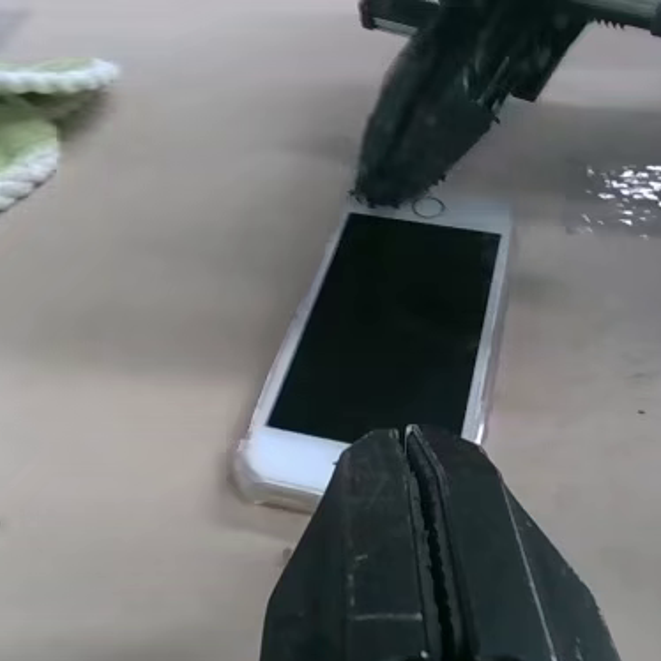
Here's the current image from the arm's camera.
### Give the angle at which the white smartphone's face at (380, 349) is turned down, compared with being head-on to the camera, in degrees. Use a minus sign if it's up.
-43

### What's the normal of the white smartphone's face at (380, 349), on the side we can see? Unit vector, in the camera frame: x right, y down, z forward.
(-0.03, -0.70, -0.71)

